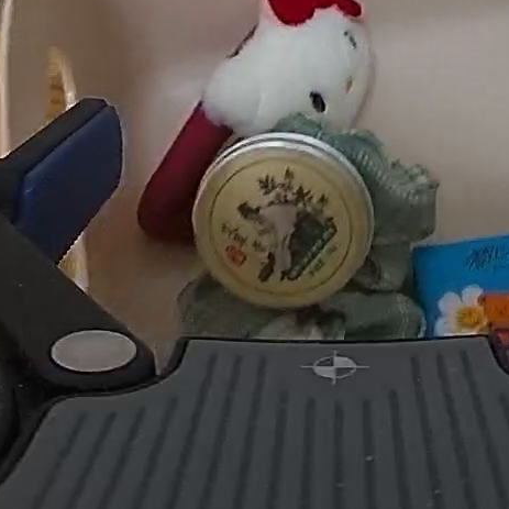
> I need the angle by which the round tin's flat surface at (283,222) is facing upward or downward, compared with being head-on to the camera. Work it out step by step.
Normal (right, down, forward): (-0.15, 0.26, -0.95)
Result: 13° down
